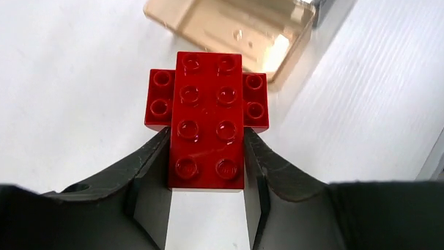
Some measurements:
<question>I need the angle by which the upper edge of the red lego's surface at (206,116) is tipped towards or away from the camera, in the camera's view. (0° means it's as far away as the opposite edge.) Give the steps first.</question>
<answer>Normal (right, down, forward): [0.02, -0.32, -0.95]
Result: Away by 20 degrees.</answer>
